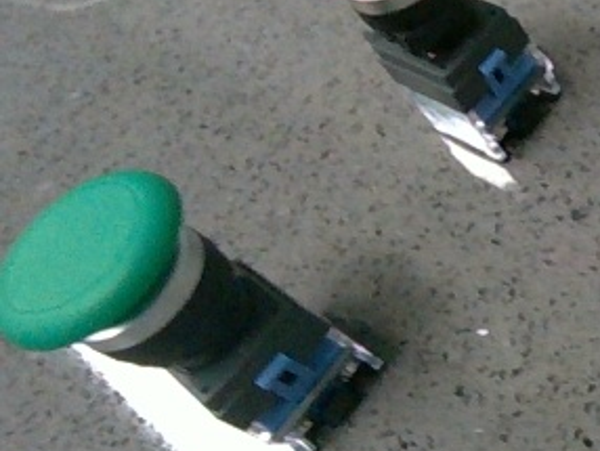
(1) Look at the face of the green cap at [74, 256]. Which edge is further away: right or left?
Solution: Left.
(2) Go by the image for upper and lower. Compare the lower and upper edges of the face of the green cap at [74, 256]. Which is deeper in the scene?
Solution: Upper.
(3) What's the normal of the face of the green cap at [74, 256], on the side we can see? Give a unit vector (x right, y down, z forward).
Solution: x=-0.55, y=-0.47, z=-0.69
